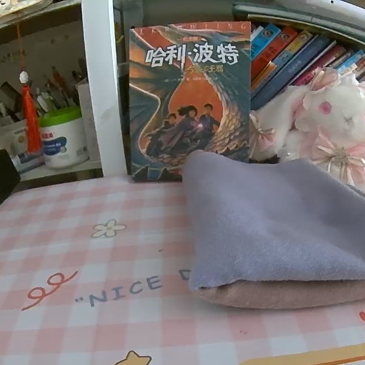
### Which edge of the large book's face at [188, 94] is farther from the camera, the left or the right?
The left edge

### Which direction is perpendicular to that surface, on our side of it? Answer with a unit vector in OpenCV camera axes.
[-0.24, 0.15, -0.96]

